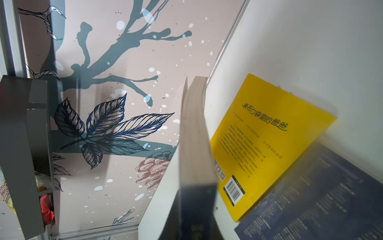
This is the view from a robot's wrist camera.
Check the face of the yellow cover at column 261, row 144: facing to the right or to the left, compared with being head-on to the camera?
To the left.
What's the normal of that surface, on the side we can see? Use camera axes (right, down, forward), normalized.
(-0.84, -0.15, -0.53)
